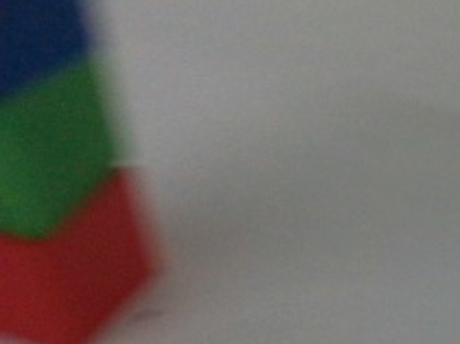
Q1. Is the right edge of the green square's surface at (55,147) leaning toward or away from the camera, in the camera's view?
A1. away from the camera

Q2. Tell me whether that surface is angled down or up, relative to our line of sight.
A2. down

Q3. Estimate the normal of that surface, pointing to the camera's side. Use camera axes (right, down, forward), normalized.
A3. [0.82, 0.21, -0.53]

